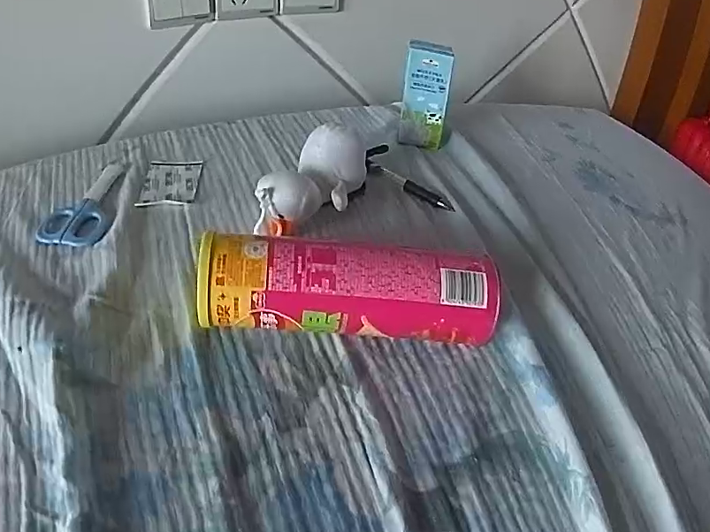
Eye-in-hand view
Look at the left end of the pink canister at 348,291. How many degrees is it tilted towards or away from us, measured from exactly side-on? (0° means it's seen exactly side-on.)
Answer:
8° towards.
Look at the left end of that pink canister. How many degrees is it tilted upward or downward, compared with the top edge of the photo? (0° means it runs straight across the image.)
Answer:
6° up.
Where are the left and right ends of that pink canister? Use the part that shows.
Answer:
193,279 and 500,309
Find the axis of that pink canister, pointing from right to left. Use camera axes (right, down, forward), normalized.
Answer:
x=-0.99, y=-0.09, z=-0.13
